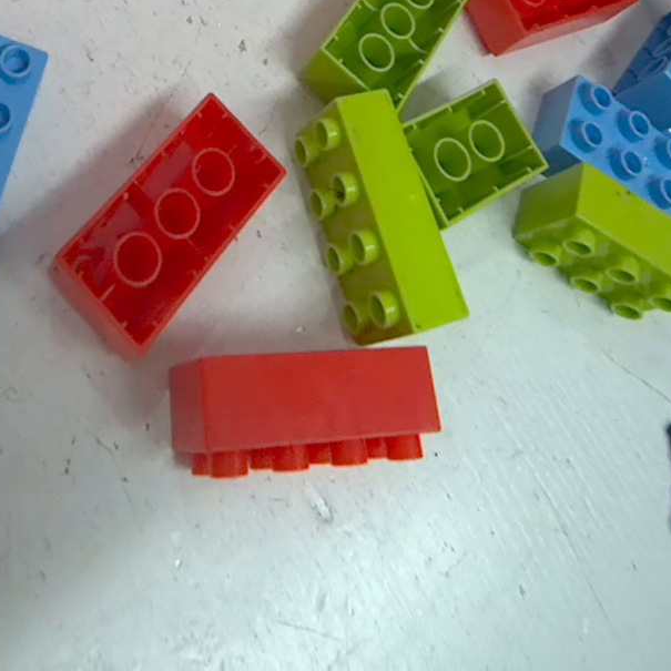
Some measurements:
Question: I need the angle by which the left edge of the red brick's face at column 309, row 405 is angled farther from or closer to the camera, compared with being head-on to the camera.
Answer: 24° closer

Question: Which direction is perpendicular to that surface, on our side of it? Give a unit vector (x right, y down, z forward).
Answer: [0.43, -0.15, -0.89]

